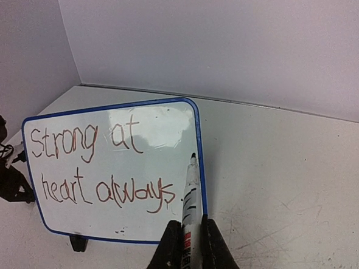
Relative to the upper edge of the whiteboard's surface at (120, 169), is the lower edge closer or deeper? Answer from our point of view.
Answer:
Deeper.
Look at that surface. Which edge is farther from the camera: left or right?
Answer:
The left edge.
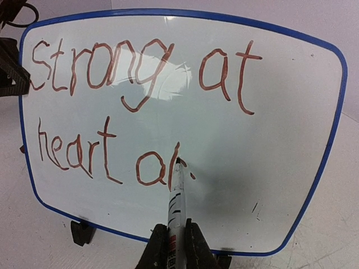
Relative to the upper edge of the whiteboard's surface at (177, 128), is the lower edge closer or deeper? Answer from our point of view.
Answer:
Deeper.
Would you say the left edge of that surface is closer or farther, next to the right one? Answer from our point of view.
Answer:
Farther.
